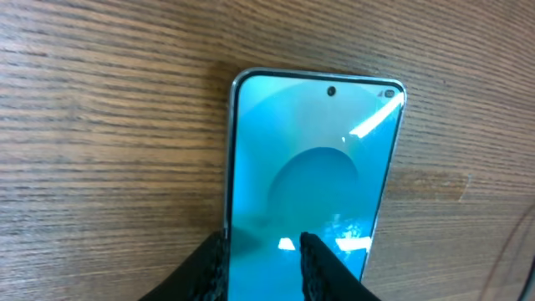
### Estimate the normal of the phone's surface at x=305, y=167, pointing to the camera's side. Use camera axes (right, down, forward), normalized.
[0.32, 0.31, -0.90]

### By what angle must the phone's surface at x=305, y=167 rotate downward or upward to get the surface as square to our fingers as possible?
Turn it down by 7°

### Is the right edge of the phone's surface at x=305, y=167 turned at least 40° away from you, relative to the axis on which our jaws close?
Nope

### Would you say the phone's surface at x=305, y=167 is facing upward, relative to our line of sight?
Nope

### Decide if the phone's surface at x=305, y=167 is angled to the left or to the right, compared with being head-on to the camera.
Right

